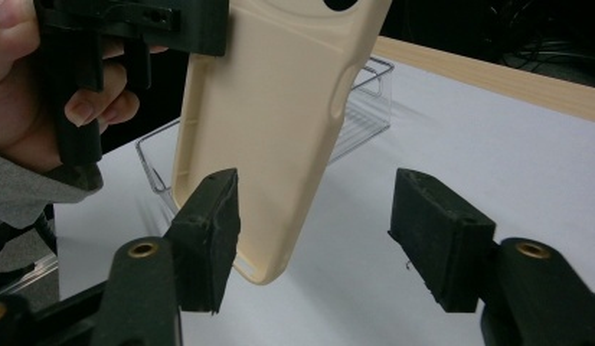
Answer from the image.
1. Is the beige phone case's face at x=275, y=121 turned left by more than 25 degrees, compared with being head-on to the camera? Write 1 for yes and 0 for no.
1
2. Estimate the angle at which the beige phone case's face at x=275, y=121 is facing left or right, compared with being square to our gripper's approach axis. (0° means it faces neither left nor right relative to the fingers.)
45 degrees left
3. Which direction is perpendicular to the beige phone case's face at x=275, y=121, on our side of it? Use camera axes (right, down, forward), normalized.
x=-0.68, y=0.14, z=-0.72
